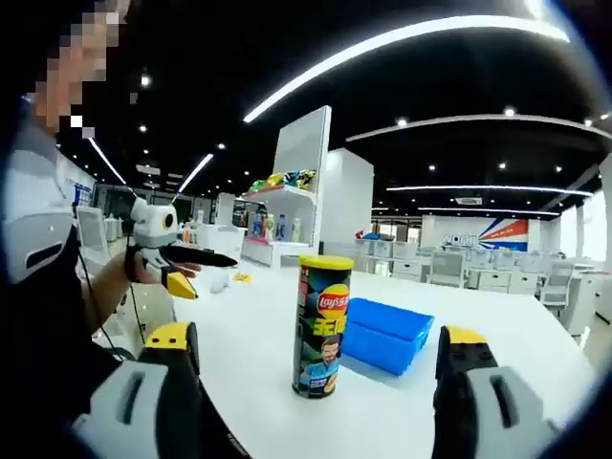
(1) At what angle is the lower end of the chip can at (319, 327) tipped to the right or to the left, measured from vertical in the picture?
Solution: 6 degrees left.
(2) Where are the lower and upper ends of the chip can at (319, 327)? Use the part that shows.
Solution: (311, 397) and (326, 255)
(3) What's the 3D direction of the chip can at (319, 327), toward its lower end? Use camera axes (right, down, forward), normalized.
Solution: [-0.09, 1.00, -0.04]
